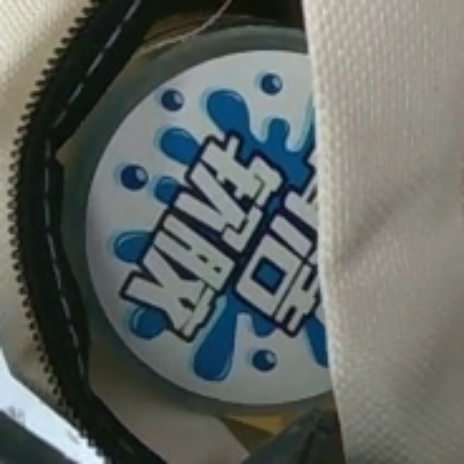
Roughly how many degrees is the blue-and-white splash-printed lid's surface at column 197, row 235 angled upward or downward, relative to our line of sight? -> 9° down
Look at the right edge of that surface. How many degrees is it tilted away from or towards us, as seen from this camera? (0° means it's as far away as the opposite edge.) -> 3° towards
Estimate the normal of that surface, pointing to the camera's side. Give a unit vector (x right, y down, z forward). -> [-0.02, 0.16, -0.99]
